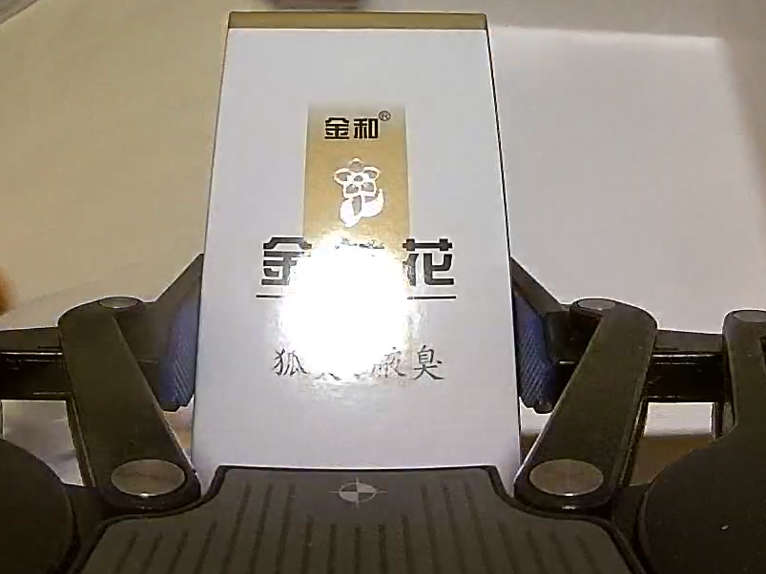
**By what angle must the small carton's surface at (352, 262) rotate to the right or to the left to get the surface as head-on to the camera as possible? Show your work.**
Normal (right, down, forward): [-0.01, -0.28, -0.96]
Result: turn it right by 3°

